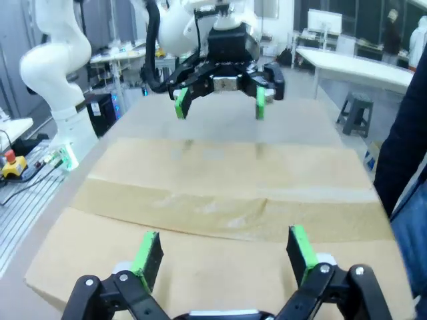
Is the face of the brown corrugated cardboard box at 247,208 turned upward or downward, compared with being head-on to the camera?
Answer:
up
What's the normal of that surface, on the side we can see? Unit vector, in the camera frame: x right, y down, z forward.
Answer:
[-0.02, -0.80, -0.60]
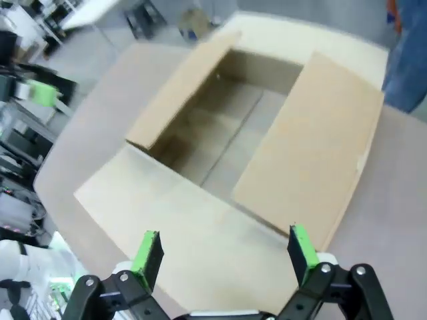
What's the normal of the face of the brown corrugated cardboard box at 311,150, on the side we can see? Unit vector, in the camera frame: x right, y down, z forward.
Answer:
[-0.08, -0.26, -0.96]
